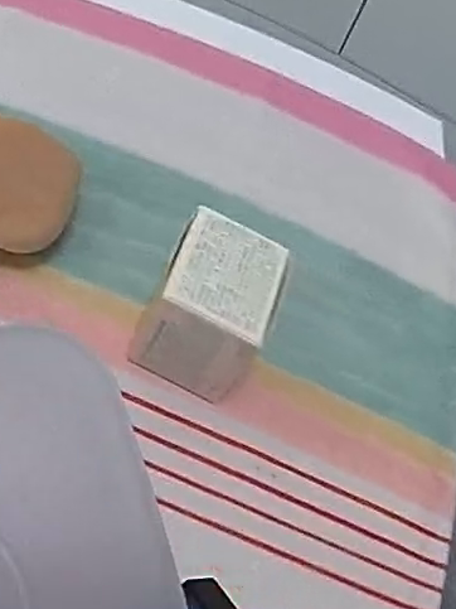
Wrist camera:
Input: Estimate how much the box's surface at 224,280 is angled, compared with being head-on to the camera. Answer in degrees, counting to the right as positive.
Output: 24
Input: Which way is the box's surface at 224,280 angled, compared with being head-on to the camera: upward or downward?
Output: Upward
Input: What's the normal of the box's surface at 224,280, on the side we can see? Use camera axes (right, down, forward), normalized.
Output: (0.35, -0.50, -0.79)
